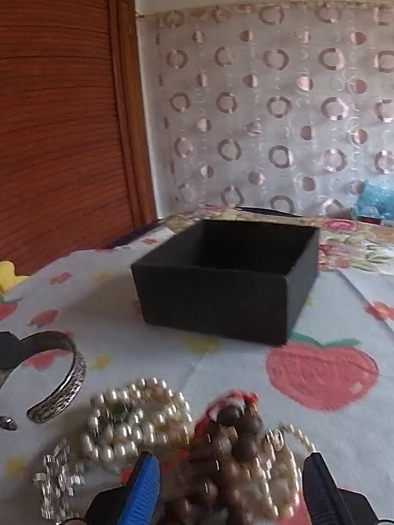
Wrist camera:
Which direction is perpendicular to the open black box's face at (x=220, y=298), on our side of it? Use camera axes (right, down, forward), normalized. x=-0.45, y=0.38, z=-0.81
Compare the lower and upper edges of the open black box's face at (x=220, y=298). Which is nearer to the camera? Upper
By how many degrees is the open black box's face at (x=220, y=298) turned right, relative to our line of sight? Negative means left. -27
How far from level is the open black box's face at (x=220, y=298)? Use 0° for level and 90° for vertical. 90 deg
